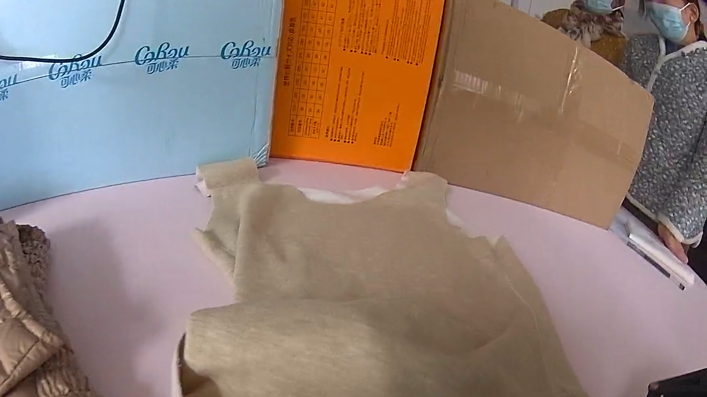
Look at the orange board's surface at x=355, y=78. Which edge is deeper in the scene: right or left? Right
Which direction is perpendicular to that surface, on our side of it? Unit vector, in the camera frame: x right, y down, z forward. [0.15, 0.38, -0.91]
